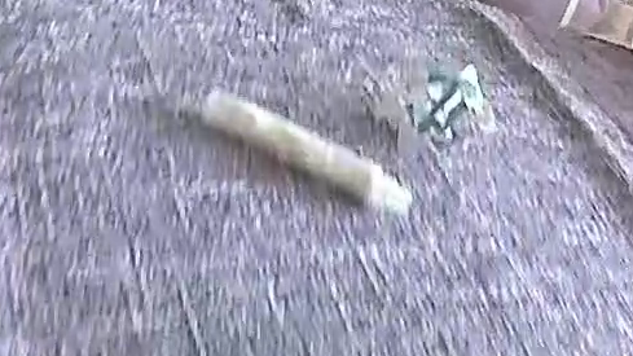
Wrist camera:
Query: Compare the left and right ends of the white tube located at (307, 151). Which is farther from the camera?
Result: Left.
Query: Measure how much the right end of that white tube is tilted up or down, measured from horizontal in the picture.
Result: Down by 27°.
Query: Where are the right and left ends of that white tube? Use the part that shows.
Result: (410, 207) and (202, 101)
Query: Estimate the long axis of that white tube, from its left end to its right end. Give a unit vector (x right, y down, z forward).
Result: (0.86, 0.45, -0.22)
